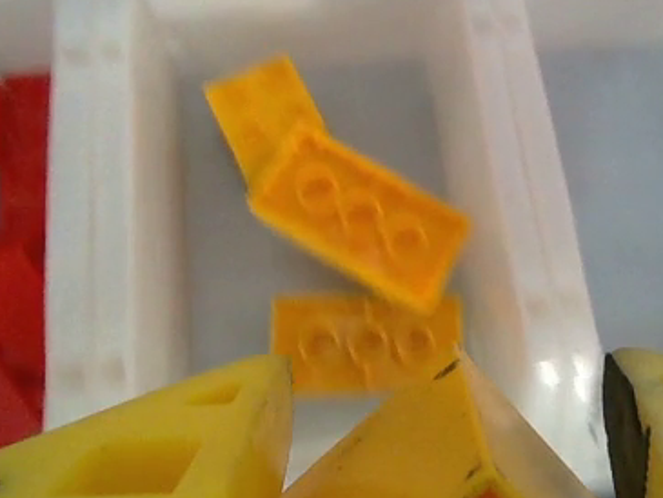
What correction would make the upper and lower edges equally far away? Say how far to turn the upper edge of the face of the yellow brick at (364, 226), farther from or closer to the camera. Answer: turn it closer to the camera by 10°
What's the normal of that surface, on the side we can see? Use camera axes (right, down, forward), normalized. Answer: x=-0.06, y=-0.14, z=-0.99
